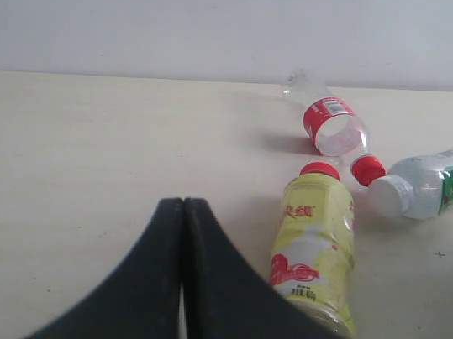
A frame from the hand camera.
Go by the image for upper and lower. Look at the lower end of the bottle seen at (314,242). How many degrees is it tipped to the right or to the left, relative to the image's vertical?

to the left by 3°

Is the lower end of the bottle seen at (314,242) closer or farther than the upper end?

closer

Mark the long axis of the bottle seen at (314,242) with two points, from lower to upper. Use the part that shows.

(309,331) and (319,162)

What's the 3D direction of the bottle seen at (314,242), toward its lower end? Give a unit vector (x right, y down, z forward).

(-0.22, 0.56, -0.80)

